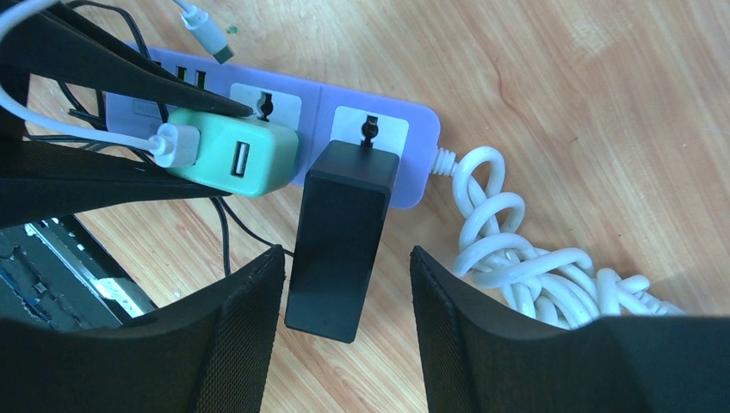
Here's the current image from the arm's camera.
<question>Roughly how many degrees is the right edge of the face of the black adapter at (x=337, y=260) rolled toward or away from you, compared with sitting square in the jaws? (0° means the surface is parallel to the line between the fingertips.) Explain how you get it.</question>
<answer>Normal (right, down, forward): (-0.09, 0.34, -0.93)
Line between the fingertips: (1.00, 0.00, 0.01)
Result: toward by 6 deg</answer>
